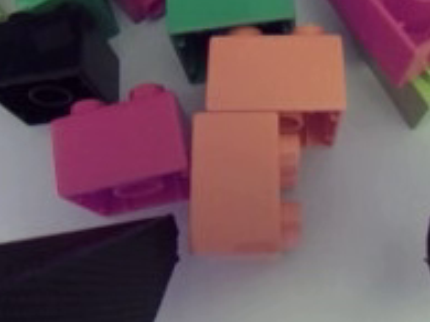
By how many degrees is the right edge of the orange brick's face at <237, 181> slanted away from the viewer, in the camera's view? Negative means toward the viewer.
-6
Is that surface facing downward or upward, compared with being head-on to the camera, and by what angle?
11° upward.
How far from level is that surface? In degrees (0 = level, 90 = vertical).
1°.
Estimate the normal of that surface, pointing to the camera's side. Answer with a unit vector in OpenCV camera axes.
[-0.14, -0.24, -0.96]
